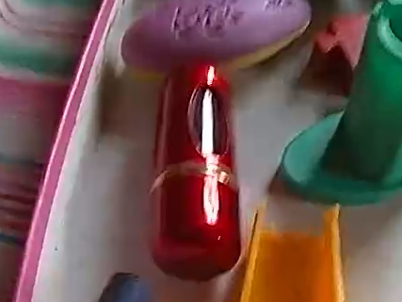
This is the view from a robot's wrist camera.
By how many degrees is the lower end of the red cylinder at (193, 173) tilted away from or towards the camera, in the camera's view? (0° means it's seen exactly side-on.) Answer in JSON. {"direction": "towards", "degrees": 38}
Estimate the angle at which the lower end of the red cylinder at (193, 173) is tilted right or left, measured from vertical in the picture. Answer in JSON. {"direction": "none", "degrees": 0}
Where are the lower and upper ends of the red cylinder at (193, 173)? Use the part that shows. (195, 280) and (194, 65)
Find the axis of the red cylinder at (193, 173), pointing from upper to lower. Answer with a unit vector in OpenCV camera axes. [0.01, 0.78, -0.63]
